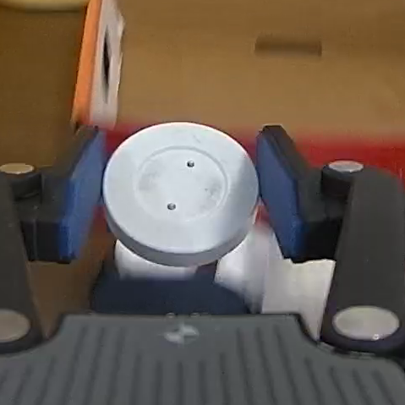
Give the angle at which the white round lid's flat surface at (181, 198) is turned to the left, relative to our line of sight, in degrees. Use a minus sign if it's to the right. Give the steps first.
Normal (right, down, forward): x=0.03, y=-0.30, z=-0.95
Result: 0

